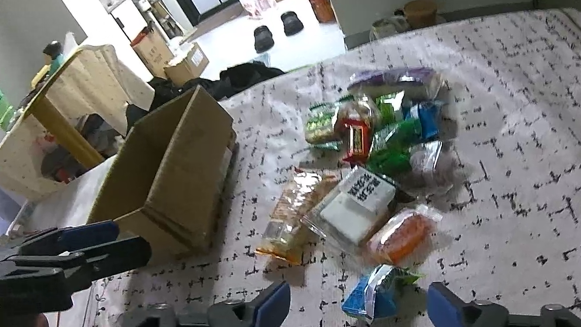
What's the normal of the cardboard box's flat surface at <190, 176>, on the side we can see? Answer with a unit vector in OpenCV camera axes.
[0.82, -0.34, -0.46]
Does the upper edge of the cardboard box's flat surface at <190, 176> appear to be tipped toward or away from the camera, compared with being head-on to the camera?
Away
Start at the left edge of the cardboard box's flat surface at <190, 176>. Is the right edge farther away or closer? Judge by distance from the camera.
Farther away
